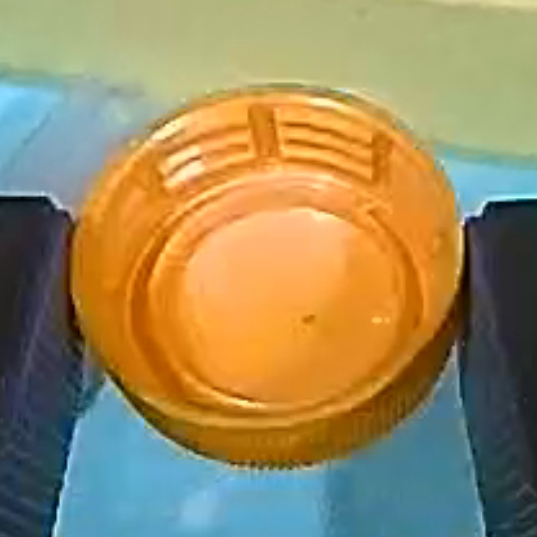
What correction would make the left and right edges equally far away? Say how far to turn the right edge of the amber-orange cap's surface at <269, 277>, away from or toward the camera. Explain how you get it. Normal (right, down, forward): (-0.08, -0.33, -0.94)
Result: turn it away from the camera by 5 deg
